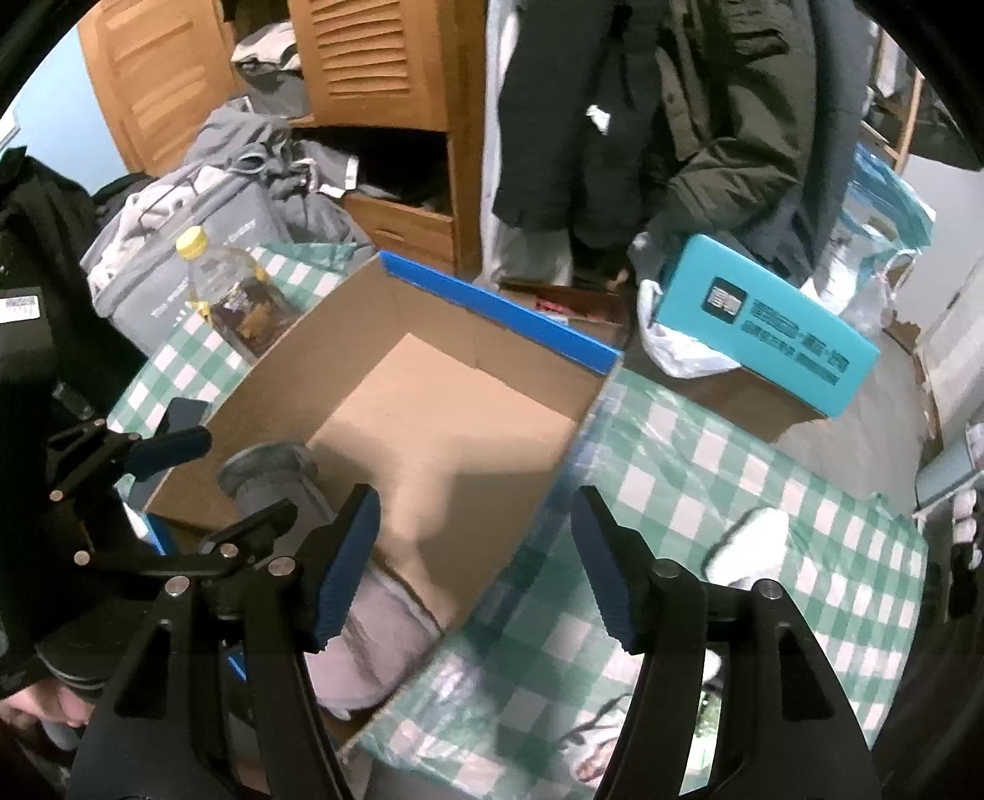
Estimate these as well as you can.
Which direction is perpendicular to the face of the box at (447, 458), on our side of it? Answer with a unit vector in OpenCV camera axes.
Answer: (-0.05, -0.49, -0.87)
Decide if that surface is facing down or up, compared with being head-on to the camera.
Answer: up
